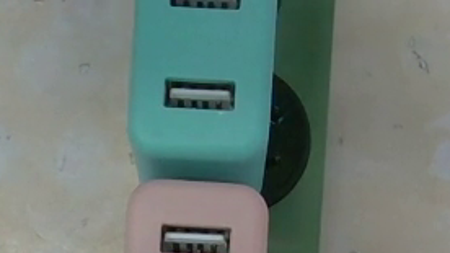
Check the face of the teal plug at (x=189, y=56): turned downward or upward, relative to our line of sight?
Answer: Upward
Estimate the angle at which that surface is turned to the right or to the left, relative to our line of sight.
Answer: 0°
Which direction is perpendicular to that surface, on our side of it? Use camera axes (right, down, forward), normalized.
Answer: [0.05, -0.36, -0.93]
